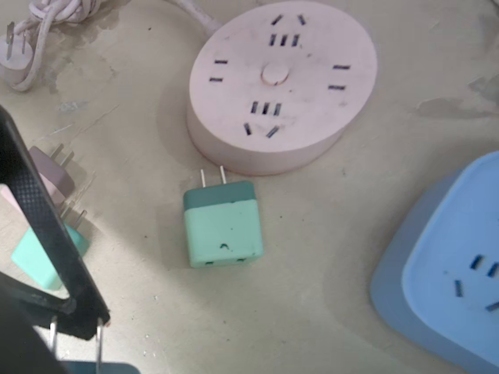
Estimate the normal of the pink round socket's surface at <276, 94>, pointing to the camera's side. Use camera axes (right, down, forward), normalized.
x=0.18, y=-0.41, z=-0.90
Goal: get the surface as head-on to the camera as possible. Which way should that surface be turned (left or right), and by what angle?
Turn it left by 14°
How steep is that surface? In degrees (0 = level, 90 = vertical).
1°
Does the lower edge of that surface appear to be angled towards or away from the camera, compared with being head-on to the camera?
Towards
